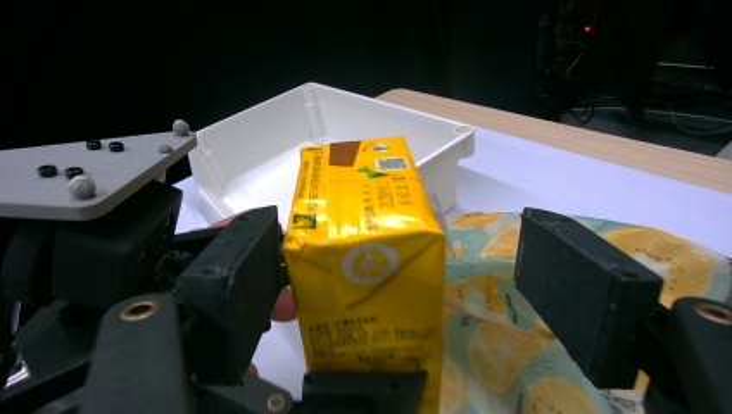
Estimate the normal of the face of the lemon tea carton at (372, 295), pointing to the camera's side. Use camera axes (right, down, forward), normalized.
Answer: (0.03, 0.40, -0.92)
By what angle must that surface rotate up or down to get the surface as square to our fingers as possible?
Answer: Turn it 6° up
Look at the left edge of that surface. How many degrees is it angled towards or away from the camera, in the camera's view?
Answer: 3° towards
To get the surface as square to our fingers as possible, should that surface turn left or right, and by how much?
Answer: Turn it 2° left
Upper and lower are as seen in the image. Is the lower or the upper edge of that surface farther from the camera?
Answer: Lower
